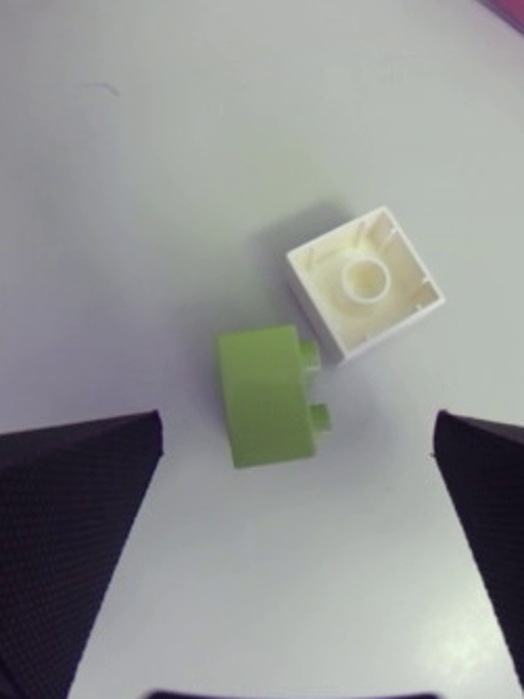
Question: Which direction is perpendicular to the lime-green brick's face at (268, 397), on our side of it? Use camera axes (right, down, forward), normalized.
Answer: [-0.03, -0.16, -0.99]

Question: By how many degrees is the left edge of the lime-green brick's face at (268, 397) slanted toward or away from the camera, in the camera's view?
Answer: 1 degree away.

